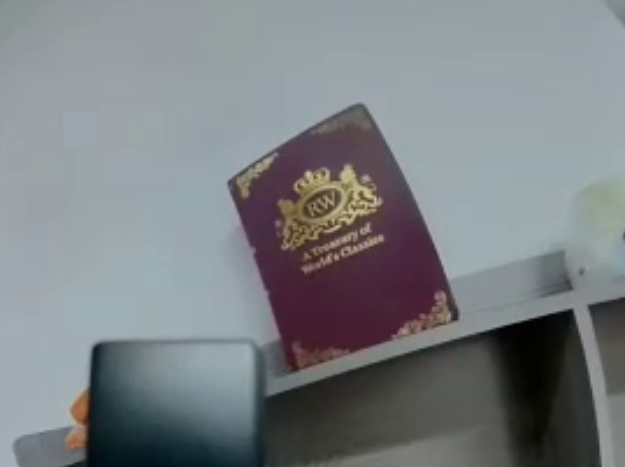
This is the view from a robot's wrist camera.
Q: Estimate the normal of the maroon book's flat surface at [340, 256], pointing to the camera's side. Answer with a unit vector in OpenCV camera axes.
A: (-0.36, -0.31, -0.88)
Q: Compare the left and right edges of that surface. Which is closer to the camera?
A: the right edge
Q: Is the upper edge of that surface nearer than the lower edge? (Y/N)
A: N
